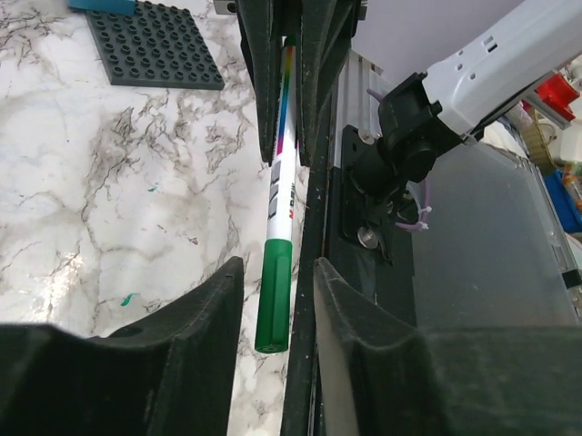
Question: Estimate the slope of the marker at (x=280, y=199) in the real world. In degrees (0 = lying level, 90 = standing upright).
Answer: 14 degrees

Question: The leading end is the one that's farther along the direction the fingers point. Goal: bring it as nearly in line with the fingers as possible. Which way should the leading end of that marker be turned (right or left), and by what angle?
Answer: Turn it 4 degrees left

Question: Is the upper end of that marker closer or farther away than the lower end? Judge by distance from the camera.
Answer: Farther away

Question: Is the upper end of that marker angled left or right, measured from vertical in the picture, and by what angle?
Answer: 4 degrees right

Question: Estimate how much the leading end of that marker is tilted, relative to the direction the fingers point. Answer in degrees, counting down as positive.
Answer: -22

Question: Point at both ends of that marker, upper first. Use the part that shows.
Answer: (x=292, y=38) and (x=270, y=353)

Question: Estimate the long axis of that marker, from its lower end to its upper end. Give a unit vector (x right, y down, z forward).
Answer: x=0.06, y=-0.94, z=0.32

